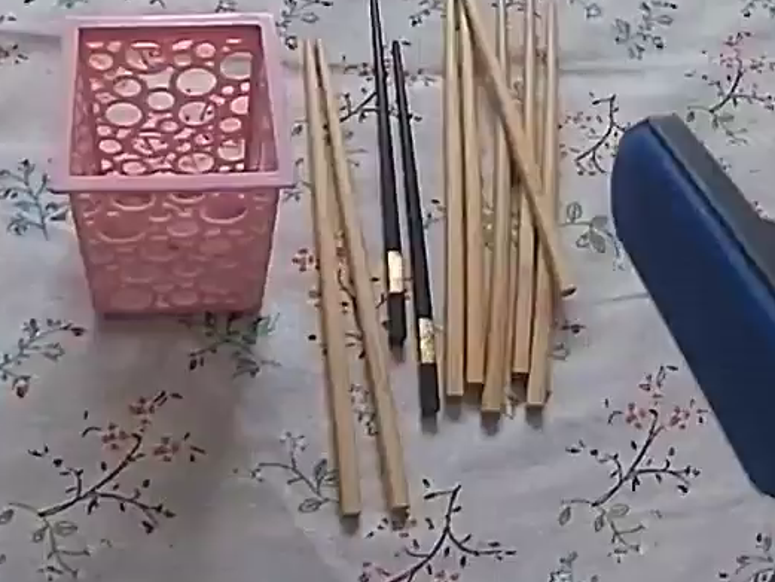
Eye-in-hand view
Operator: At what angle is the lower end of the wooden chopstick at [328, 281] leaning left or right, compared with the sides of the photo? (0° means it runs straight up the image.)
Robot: 5 deg right
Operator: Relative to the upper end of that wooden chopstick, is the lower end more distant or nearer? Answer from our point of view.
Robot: nearer
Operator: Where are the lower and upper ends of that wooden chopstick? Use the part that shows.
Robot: [346, 518] and [306, 42]
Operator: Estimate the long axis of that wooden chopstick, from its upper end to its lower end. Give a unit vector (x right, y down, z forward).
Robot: (0.12, 0.89, -0.43)
